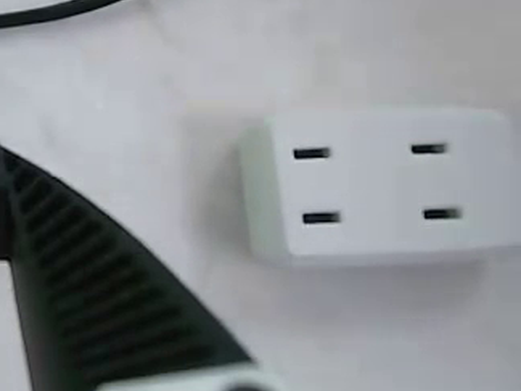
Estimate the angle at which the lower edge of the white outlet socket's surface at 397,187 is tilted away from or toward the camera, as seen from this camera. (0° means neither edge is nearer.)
toward by 7 deg
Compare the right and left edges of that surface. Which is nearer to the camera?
left
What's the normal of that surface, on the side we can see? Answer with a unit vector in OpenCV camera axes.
[0.17, -0.10, -0.98]
